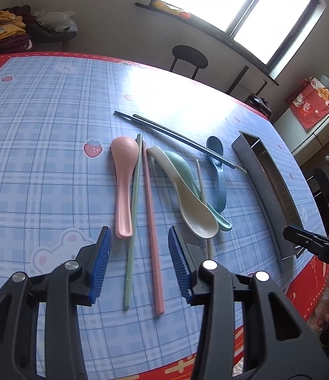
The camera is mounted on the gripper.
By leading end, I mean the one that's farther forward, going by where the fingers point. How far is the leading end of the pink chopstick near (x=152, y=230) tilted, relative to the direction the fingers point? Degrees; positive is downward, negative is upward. -44
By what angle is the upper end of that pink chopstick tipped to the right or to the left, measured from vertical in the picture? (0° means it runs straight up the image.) 6° left.
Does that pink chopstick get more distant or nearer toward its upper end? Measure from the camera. More distant.
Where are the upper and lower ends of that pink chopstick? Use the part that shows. (x=142, y=142) and (x=160, y=316)
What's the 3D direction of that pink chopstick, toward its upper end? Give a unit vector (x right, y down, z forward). (-0.14, -0.86, 0.49)
